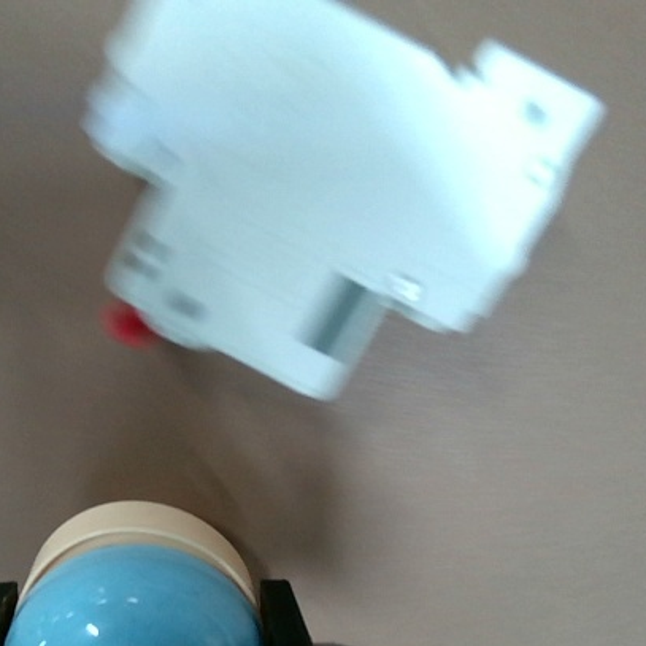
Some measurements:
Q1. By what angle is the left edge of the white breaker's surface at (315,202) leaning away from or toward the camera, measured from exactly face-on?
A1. Toward the camera by 5 degrees.

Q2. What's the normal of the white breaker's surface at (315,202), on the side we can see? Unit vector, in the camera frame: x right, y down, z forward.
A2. (0.09, 0.16, -0.98)

